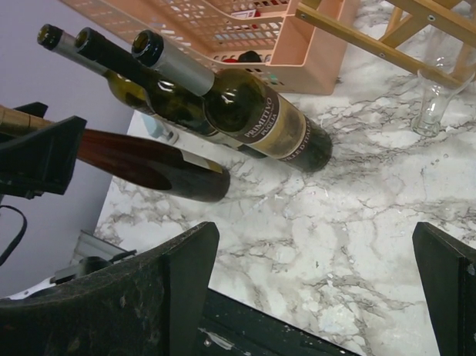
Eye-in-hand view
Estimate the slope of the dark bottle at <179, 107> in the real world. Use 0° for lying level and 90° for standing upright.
80 degrees
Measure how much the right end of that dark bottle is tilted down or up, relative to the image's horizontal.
down by 36 degrees
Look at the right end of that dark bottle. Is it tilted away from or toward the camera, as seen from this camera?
away
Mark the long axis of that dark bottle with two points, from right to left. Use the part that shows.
<257, 165> and <79, 33>
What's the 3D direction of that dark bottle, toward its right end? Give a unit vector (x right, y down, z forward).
x=0.63, y=0.41, z=0.66
